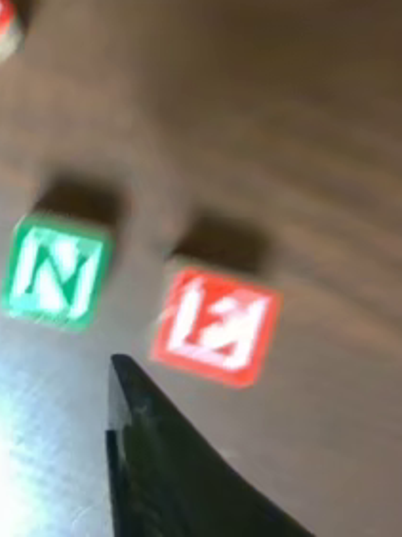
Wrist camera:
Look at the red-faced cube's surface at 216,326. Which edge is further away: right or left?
The right edge.

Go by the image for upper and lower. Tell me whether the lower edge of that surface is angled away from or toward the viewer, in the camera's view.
Away from the viewer.

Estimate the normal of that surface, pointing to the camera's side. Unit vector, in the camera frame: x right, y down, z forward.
x=0.17, y=0.15, z=-0.97

